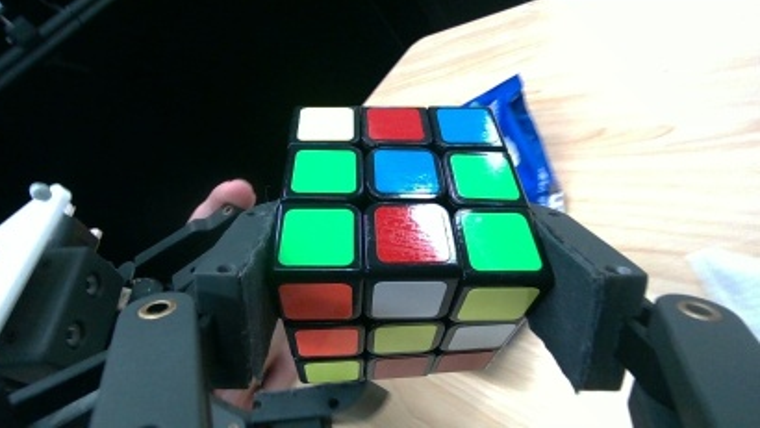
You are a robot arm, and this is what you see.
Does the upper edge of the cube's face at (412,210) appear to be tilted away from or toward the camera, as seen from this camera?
Away.

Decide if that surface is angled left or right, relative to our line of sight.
Right.

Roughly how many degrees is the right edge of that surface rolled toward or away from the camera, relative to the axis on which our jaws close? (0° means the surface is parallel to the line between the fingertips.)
4° away.

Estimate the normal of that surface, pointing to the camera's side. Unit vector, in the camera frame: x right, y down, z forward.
(0.10, -0.59, -0.80)

